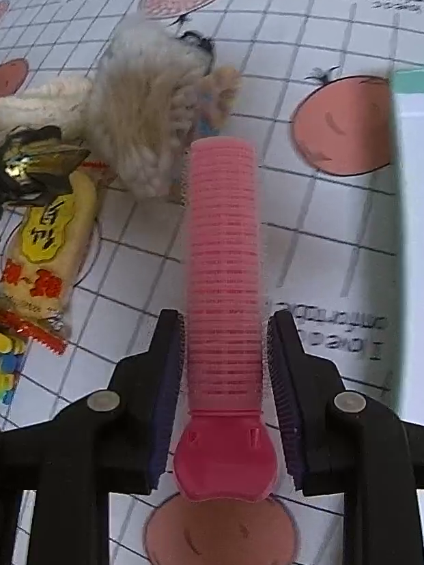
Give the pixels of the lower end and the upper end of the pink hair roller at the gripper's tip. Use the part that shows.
column 225, row 502 and column 223, row 136

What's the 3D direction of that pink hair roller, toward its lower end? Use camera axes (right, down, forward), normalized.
x=0.00, y=0.98, z=-0.20

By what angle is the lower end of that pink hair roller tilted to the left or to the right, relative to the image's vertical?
0°.

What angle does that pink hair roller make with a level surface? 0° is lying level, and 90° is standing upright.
3°.

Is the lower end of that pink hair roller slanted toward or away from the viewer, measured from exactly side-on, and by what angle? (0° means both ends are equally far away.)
8° toward.

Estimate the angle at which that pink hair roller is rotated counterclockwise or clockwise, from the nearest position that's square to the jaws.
0°.

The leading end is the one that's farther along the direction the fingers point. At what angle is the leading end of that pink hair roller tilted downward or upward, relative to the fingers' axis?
54° up.

